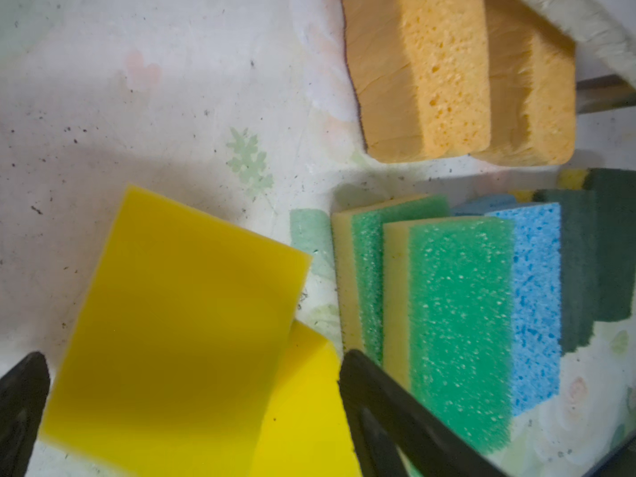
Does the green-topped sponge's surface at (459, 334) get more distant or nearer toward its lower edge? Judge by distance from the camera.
More distant
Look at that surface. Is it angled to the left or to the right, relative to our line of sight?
Right
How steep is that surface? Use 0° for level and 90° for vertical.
1°
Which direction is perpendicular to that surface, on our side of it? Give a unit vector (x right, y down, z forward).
x=0.64, y=0.13, z=-0.76
